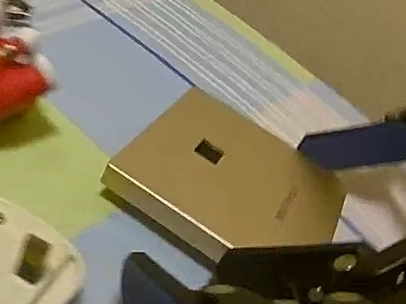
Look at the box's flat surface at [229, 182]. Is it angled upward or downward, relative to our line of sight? Up.
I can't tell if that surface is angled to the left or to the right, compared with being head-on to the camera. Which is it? Right.
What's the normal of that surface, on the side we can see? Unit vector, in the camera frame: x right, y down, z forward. [0.42, -0.70, -0.57]
